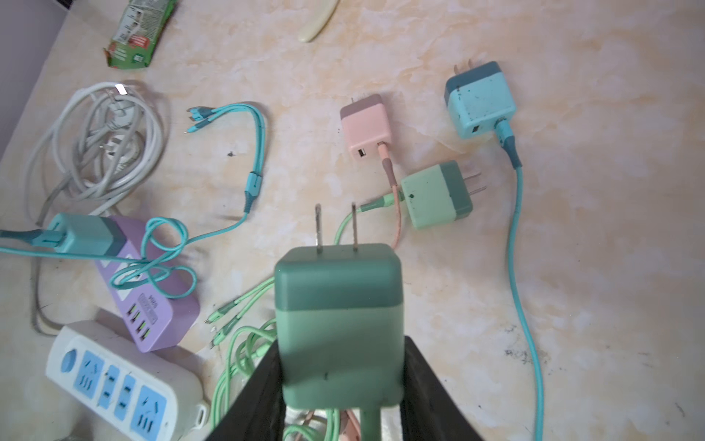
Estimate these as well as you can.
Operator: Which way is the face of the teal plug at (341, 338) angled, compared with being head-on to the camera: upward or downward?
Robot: down
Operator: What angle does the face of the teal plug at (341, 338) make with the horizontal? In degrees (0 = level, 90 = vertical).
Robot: 24°
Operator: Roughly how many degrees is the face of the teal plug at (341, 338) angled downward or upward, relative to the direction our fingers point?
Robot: up by 21°
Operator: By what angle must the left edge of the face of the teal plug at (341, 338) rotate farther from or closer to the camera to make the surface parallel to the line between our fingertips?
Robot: turn it closer to the camera by 3°
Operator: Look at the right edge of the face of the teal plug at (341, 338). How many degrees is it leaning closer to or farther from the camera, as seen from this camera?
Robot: closer by 3°
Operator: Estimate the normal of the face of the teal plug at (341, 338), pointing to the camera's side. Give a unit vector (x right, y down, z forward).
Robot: [0.00, 0.14, -0.99]
